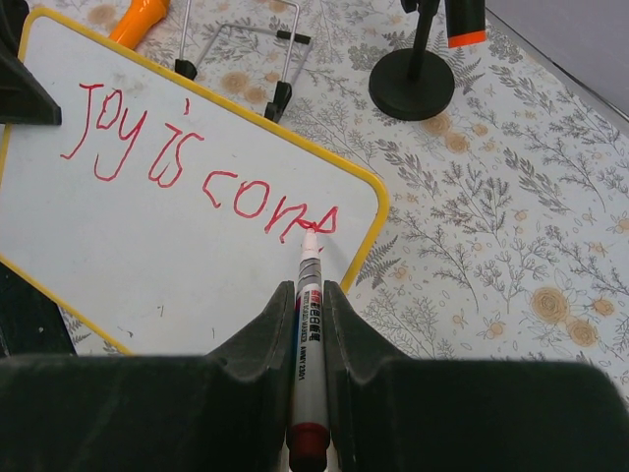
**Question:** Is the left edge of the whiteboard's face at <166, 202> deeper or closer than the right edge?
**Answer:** deeper

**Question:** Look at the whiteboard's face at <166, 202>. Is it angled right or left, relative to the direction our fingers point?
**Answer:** left

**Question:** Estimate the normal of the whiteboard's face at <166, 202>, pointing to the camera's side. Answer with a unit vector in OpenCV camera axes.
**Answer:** [-0.32, 0.14, -0.94]

